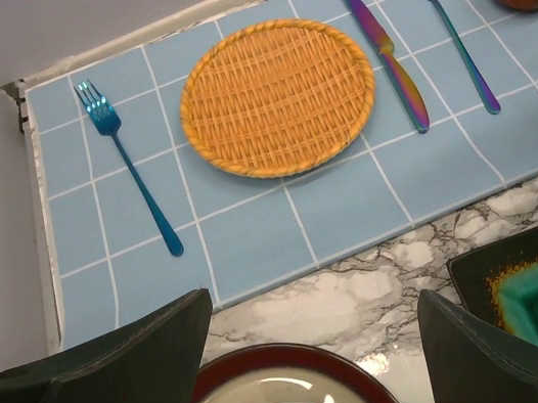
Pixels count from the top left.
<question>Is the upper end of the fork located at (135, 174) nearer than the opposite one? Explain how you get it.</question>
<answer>Ends: upper (83, 81); lower (180, 255)
Axis, lower to upper (right, down, forward): [-0.49, -0.73, 0.48]
Result: no</answer>
